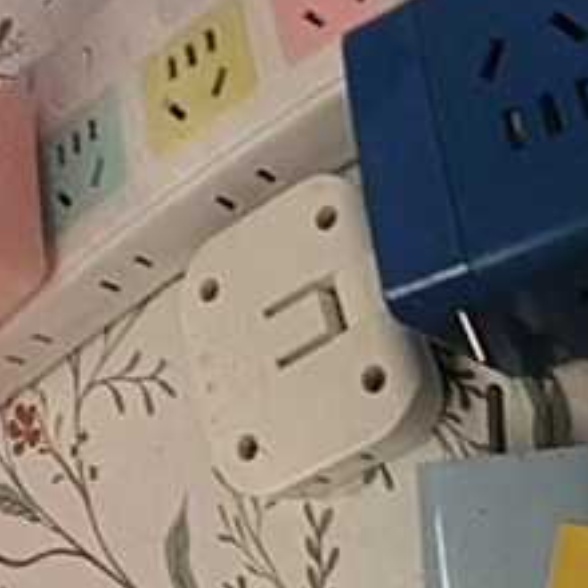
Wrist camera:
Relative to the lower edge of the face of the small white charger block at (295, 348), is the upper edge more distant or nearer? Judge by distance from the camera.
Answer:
more distant
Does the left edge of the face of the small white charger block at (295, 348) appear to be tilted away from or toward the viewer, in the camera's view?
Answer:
away
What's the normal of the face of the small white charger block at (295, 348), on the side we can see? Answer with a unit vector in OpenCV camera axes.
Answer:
[-0.56, -0.26, -0.79]
